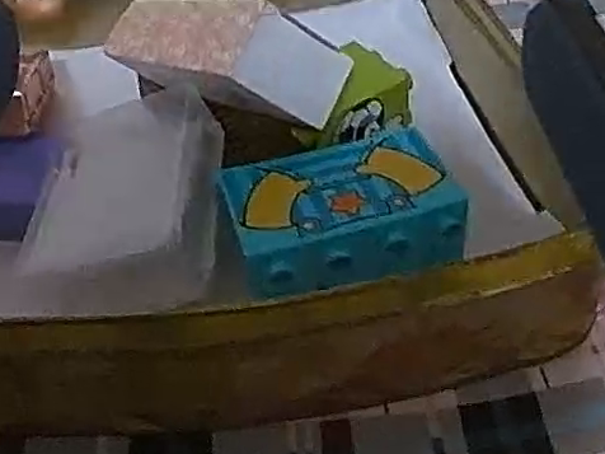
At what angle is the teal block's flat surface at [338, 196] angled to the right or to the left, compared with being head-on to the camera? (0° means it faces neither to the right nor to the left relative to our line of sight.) left by 2 deg
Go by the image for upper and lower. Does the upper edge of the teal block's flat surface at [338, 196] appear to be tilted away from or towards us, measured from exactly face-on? away
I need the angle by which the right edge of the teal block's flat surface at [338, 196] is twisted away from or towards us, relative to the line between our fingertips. towards by 4 deg
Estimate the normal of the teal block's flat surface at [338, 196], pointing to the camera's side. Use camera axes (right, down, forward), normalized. x=-0.05, y=-0.71, z=-0.71
